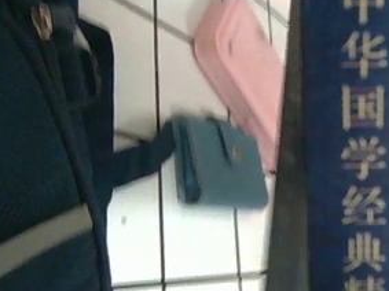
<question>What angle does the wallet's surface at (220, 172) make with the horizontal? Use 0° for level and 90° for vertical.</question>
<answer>5°</answer>
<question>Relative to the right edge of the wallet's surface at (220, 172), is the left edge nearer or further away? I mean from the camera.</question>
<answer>nearer</answer>
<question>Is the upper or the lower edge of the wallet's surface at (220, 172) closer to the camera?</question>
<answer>lower</answer>
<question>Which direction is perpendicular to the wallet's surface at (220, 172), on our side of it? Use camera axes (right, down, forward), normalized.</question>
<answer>x=0.77, y=-0.24, z=-0.59</answer>
